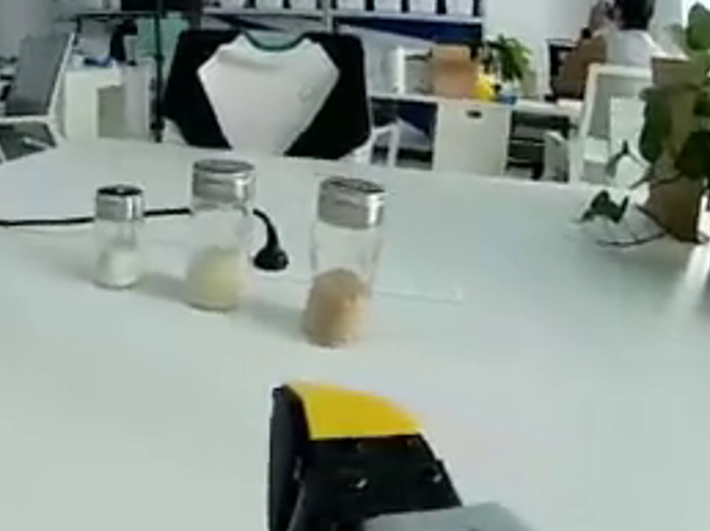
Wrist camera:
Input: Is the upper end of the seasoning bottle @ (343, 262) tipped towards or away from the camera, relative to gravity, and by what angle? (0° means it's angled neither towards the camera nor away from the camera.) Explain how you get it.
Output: Ends: upper (353, 178); lower (330, 345)
Axis, lower to upper (right, down, forward): x=0.11, y=-0.93, z=-0.34
Up: x=0.14, y=-0.93, z=-0.35
Result: 0°.
